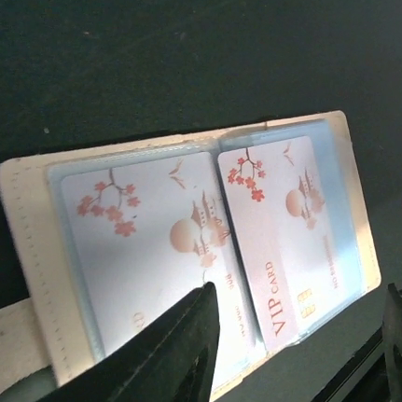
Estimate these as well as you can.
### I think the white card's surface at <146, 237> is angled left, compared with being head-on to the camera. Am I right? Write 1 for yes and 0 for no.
0

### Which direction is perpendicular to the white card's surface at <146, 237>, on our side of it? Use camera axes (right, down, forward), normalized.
x=0.40, y=-0.08, z=-0.91

